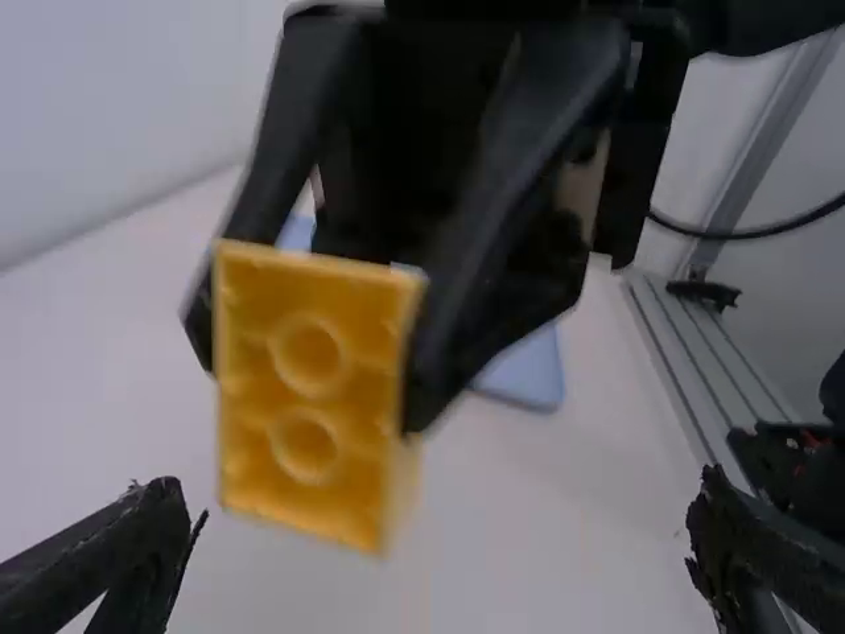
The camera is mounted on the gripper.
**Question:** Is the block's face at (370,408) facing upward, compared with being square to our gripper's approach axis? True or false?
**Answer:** true

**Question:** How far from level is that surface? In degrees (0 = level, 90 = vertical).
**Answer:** 74°

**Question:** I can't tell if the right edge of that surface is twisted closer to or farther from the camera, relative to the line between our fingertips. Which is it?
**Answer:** closer

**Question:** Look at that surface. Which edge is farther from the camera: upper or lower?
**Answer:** lower

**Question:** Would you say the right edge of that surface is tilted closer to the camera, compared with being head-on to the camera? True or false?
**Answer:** true

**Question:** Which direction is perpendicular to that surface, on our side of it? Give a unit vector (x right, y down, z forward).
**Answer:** [-0.31, 0.13, -0.94]

